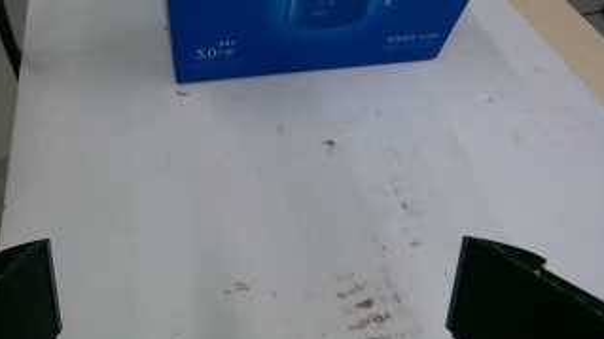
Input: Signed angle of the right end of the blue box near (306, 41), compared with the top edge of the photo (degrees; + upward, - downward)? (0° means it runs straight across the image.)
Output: 3
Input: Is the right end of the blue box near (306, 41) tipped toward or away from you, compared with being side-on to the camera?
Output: away
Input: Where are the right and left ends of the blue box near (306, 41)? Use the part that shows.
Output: (460, 34) and (171, 48)
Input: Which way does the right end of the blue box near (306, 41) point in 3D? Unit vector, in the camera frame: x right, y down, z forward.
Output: (0.94, -0.07, 0.32)
